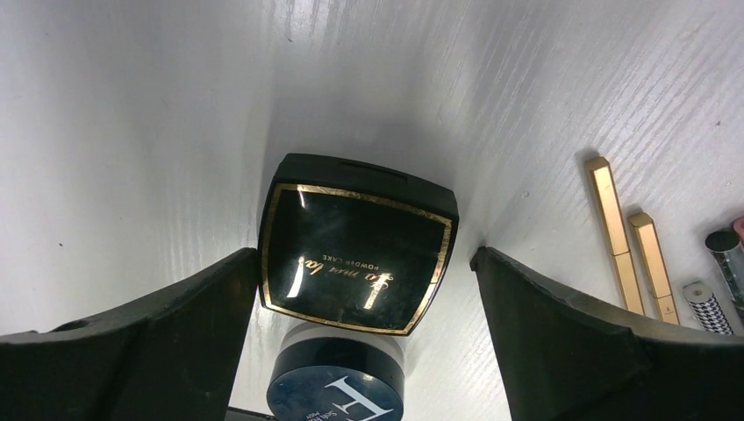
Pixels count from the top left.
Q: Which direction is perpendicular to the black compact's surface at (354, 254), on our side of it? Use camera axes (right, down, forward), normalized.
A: x=-0.05, y=0.52, z=-0.85
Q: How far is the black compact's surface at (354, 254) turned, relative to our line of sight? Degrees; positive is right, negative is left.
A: -7
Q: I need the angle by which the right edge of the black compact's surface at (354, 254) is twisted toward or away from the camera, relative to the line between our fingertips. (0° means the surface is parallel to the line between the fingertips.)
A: 3° toward the camera
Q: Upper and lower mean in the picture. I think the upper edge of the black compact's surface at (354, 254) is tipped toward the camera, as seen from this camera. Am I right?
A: Yes
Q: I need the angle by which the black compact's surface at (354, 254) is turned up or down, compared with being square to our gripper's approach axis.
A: 19° up
